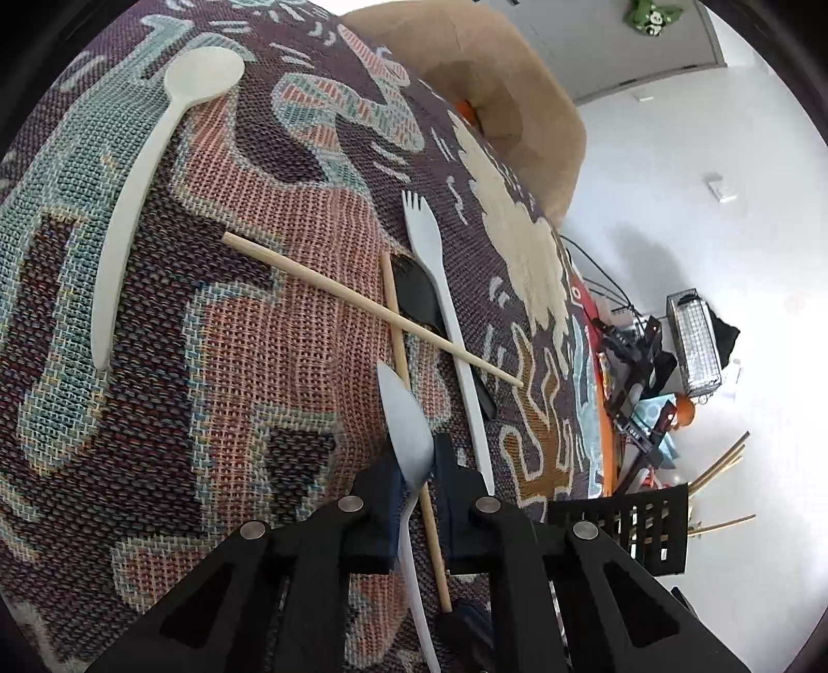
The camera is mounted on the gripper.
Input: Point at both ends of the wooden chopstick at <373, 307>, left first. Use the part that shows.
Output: <223, 235> and <522, 386>
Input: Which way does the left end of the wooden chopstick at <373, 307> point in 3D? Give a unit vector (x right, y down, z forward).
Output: (-0.71, -0.35, -0.60)
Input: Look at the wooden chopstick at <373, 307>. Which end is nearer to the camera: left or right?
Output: the left end
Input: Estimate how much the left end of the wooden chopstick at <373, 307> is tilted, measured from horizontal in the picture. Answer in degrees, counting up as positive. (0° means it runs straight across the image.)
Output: 27
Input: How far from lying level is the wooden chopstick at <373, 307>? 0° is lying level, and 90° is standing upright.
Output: 2°
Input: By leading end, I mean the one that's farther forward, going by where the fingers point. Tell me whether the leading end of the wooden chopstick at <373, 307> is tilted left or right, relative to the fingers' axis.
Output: right
